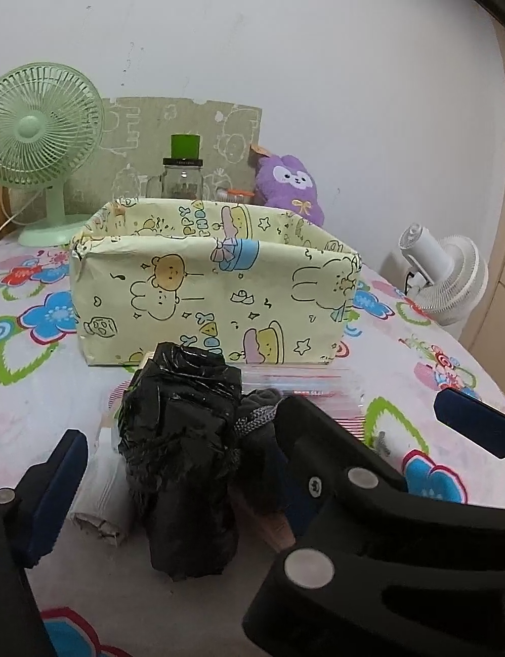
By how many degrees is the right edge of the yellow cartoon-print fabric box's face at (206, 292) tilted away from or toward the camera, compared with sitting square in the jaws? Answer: away by 3°
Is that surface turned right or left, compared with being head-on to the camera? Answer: right
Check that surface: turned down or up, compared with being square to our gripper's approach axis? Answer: down
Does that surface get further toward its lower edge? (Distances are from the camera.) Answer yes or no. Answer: yes
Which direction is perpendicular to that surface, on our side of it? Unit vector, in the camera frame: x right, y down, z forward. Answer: (0.25, 0.55, -0.80)
